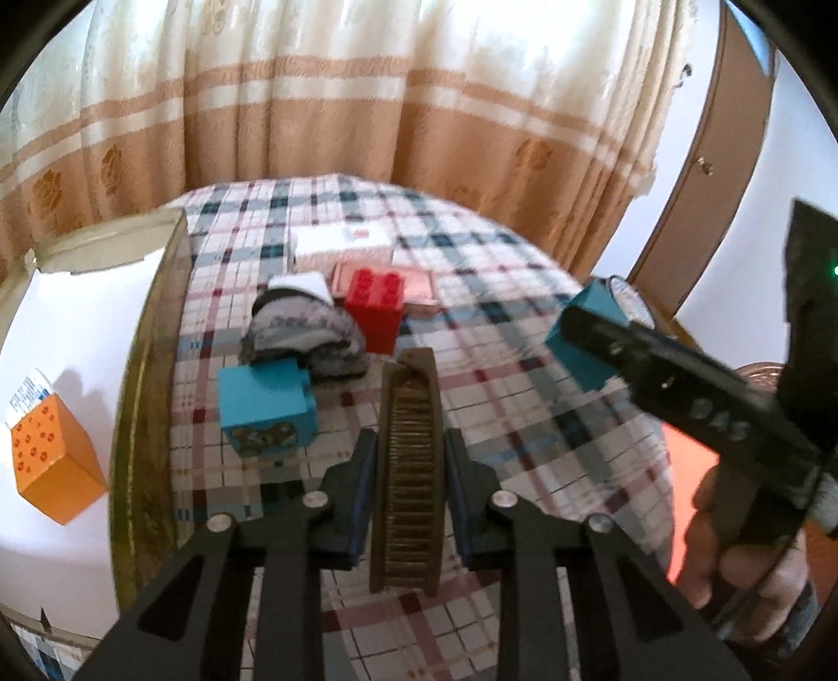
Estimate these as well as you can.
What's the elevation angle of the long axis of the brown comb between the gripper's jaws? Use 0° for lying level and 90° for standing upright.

2°.

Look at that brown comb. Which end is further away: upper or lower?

The upper end.

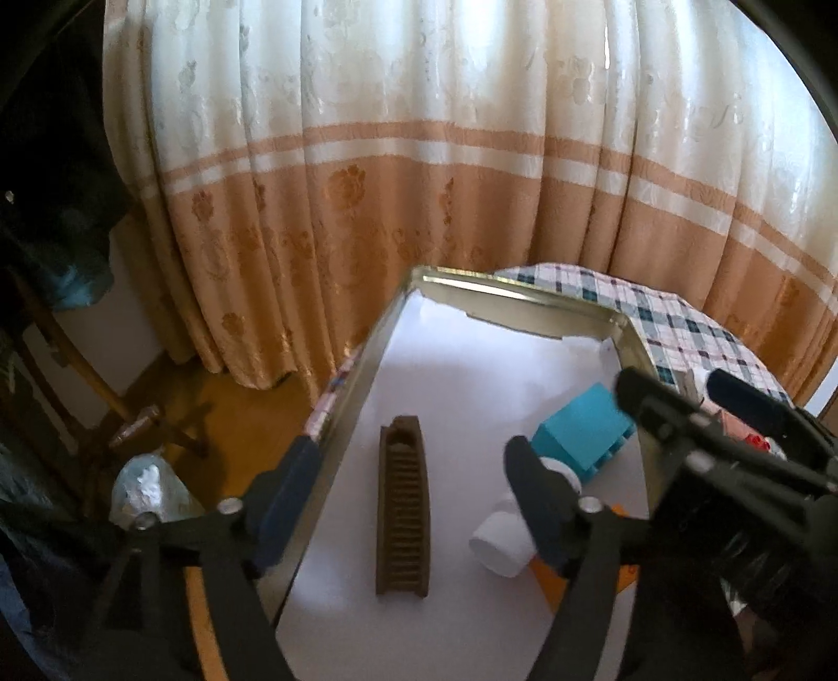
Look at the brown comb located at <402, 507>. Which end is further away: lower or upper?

The upper end.

